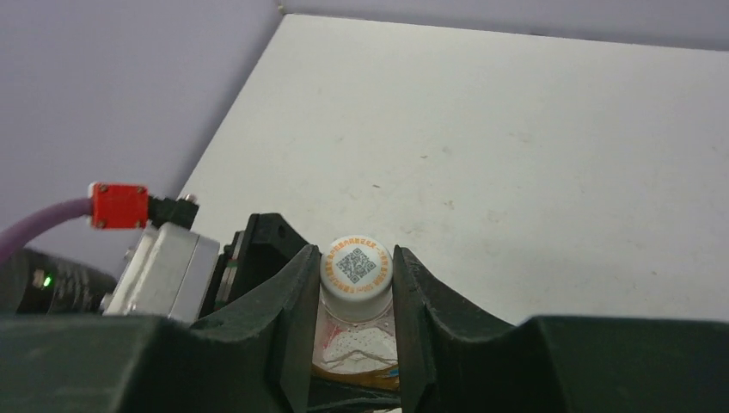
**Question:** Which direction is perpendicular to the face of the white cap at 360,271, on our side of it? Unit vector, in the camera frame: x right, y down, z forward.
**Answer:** [0.02, -0.41, -0.91]

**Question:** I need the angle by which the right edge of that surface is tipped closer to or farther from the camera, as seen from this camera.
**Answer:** Farther by 1°

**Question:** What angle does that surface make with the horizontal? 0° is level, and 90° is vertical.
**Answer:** 18°

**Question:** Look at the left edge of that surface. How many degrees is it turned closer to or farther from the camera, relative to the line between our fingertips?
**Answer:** 0°

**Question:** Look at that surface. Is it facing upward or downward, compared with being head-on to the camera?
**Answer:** Up

